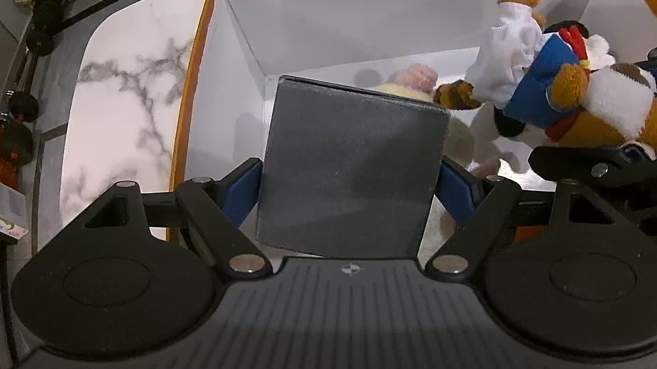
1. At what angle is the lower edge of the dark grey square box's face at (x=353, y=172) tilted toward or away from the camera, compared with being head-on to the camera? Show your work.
Normal (right, down, forward): [-0.07, 0.15, -0.99]
Result: 6 degrees away
